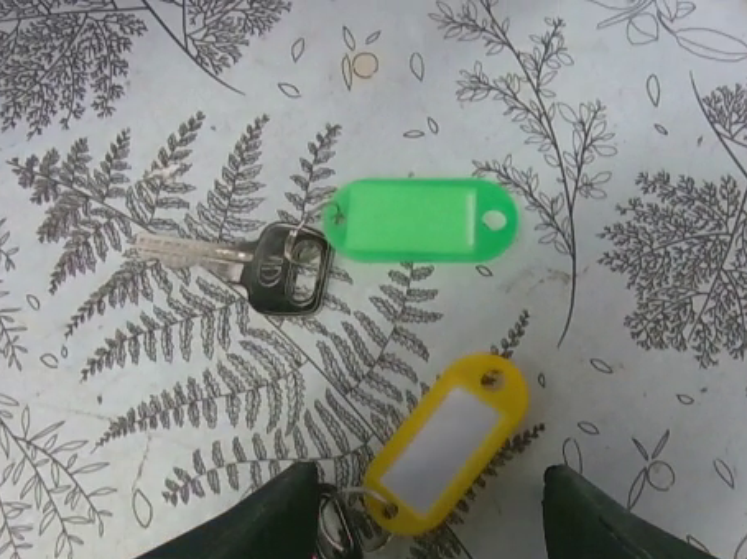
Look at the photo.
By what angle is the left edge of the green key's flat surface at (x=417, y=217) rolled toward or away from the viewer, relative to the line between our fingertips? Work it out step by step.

Normal (right, down, forward): [-0.12, -0.27, -0.96]
Line between the fingertips: [1.00, -0.01, -0.10]
Result: 1° away

